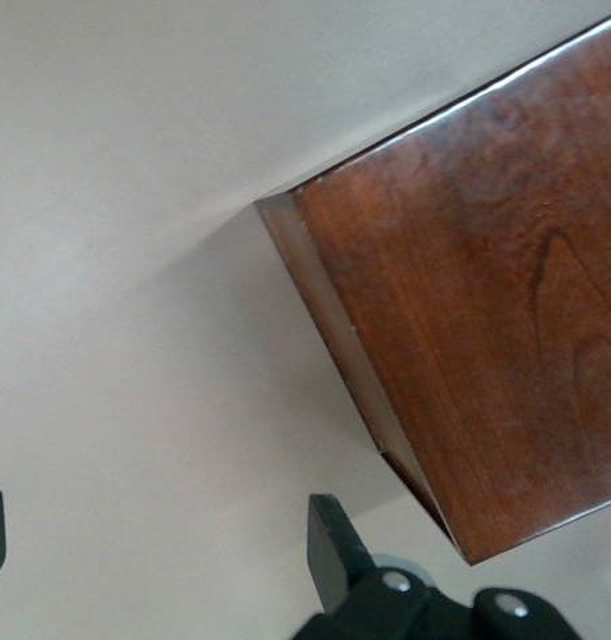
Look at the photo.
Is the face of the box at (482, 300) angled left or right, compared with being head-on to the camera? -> right
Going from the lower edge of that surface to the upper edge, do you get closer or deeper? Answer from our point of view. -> closer
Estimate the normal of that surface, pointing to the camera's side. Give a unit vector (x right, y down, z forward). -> (0.20, 0.19, -0.96)
